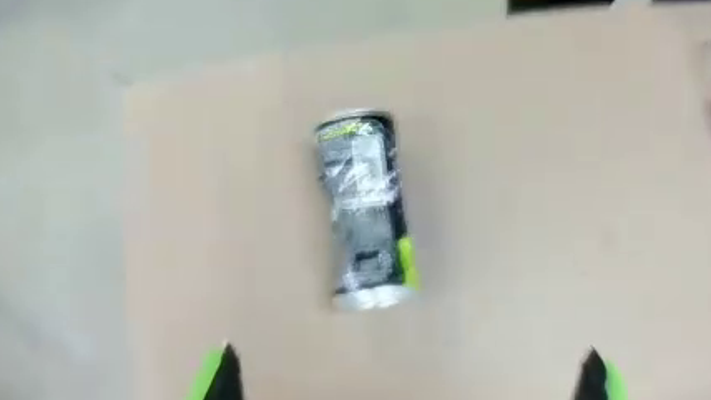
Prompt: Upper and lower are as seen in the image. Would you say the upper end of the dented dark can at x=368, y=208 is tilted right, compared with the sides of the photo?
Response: nope

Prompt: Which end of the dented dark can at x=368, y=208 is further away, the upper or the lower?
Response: upper

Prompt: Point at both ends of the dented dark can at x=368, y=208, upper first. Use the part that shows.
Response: x=352, y=110 and x=383, y=307

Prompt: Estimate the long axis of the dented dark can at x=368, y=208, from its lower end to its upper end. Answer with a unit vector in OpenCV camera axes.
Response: (-0.15, -0.95, 0.29)

